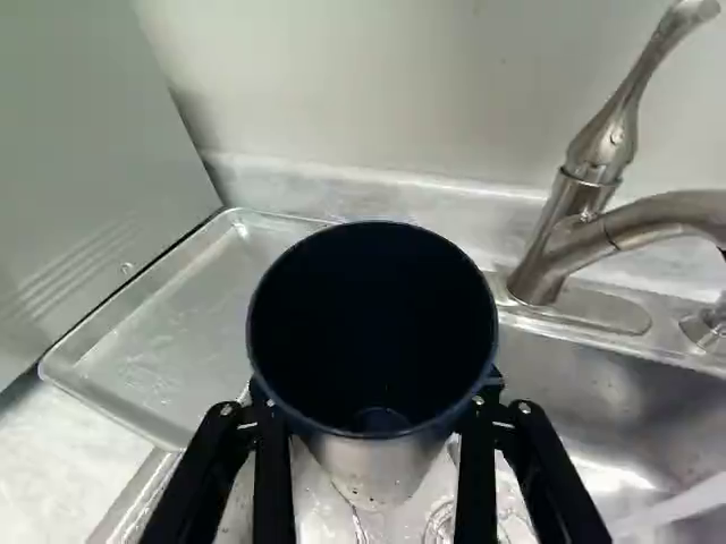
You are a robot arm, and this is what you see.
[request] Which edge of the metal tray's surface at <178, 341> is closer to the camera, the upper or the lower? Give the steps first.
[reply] Normal (right, down, forward): x=-0.06, y=-0.73, z=-0.68
Result: Lower
